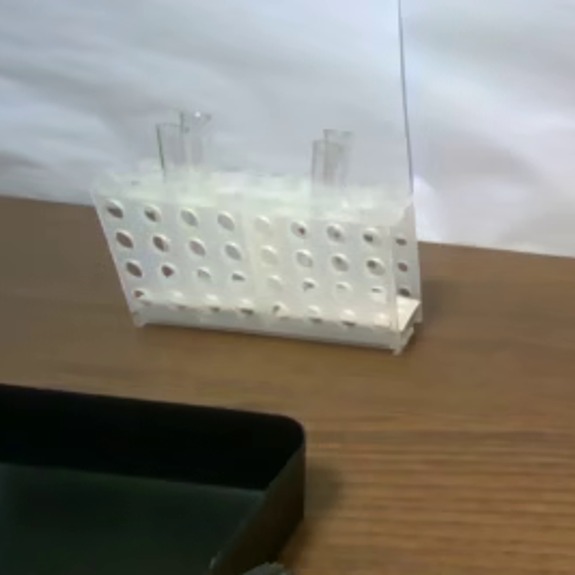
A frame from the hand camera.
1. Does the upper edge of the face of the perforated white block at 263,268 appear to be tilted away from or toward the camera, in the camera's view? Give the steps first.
Normal (right, down, forward): [-0.44, 0.42, -0.79]
Result: Toward the camera
